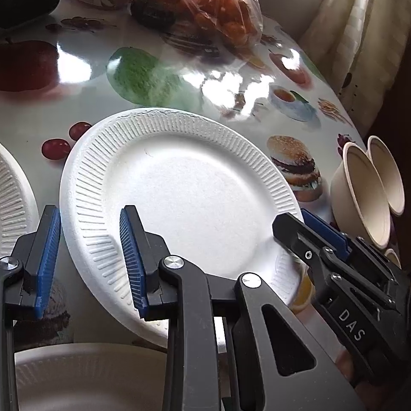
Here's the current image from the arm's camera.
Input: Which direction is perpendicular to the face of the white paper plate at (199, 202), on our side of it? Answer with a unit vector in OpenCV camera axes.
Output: [0.51, -0.39, -0.76]
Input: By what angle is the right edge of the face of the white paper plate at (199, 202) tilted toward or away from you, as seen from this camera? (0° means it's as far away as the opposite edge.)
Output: Away by 33°.
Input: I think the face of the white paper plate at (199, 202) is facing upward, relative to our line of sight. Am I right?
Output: Yes.
